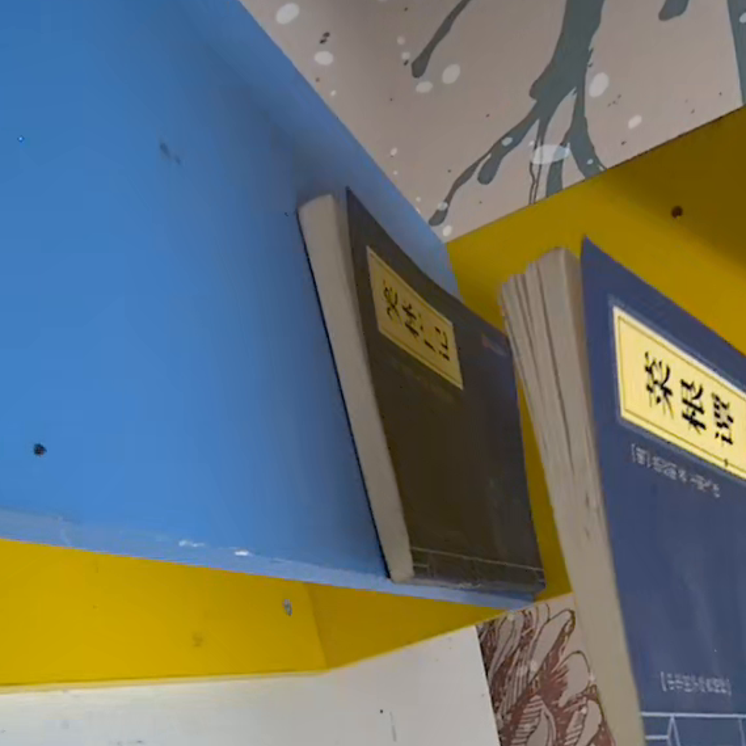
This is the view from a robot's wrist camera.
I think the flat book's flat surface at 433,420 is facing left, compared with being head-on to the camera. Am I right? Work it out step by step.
Normal (right, down, forward): [0.88, -0.30, -0.37]
Result: no
